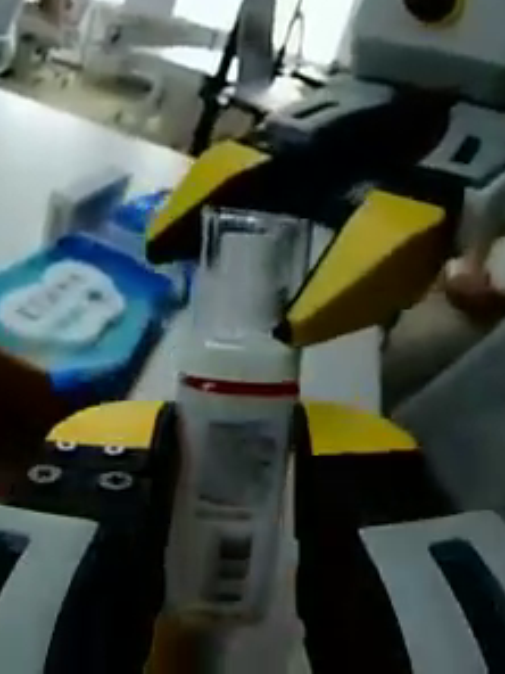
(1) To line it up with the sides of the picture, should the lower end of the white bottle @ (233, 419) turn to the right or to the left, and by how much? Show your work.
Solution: Ends: lower (217, 620); upper (246, 211)
Result: turn it to the right by 4 deg
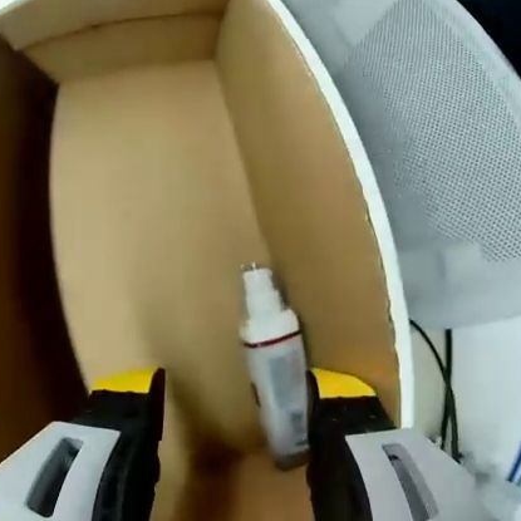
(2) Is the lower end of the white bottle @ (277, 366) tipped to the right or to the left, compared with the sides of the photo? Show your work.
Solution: Ends: lower (291, 467); upper (260, 263)
Result: to the right
